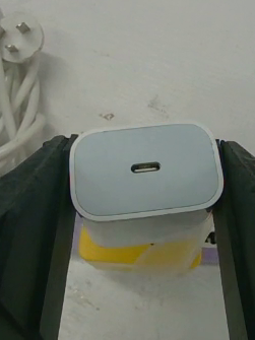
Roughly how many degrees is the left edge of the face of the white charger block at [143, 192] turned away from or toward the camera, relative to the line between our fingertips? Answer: Toward the camera by 1 degree.
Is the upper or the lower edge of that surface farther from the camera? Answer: The upper edge.
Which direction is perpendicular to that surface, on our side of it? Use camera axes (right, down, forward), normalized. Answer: (-0.03, -0.21, -0.98)
